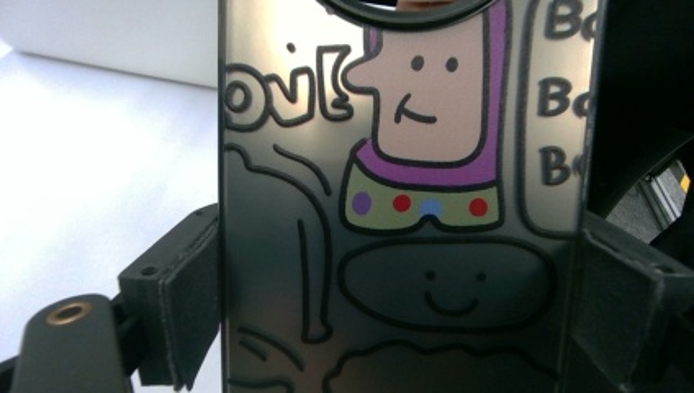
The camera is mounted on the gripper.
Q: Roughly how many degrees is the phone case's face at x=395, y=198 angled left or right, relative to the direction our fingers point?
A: 4 degrees left
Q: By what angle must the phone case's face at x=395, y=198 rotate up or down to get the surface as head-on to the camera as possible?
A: turn it 8 degrees up
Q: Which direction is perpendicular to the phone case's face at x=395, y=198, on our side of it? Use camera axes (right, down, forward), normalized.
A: x=-0.07, y=0.13, z=-0.99
